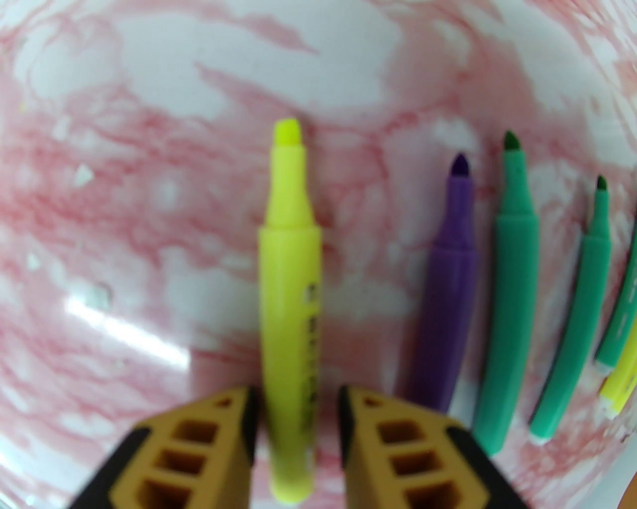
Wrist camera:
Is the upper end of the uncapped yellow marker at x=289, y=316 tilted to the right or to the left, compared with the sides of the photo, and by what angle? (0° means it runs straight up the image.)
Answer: to the left by 1°
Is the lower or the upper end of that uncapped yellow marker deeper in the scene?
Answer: the lower end
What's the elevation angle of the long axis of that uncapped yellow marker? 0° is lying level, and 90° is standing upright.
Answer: 2°
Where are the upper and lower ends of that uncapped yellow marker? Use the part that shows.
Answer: x=288, y=118 and x=293, y=504
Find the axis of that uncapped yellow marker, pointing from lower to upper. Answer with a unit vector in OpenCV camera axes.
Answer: x=0.00, y=-0.99, z=-0.12
